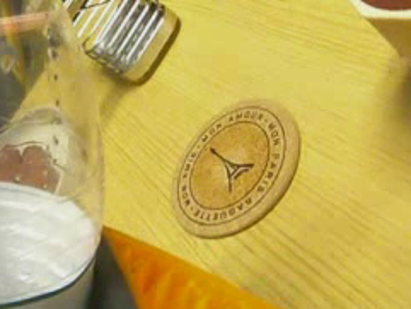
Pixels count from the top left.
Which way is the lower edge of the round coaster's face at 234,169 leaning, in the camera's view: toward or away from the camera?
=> Toward the camera
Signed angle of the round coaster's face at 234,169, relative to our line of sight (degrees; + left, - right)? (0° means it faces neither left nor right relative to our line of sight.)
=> 39
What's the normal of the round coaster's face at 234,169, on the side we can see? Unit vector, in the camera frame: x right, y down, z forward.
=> x=-0.62, y=-0.41, z=-0.67
